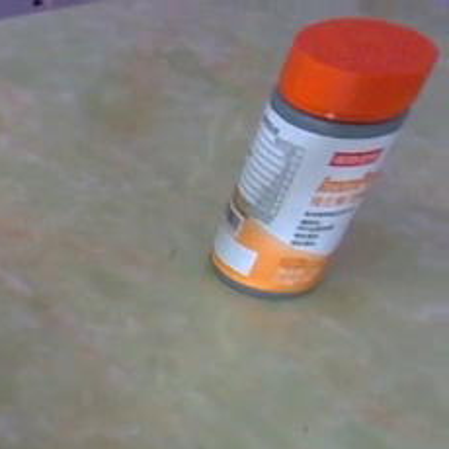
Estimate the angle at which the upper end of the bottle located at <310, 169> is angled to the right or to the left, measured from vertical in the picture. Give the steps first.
Ends: upper <382, 20>; lower <251, 293>
Result: 26 deg to the right.
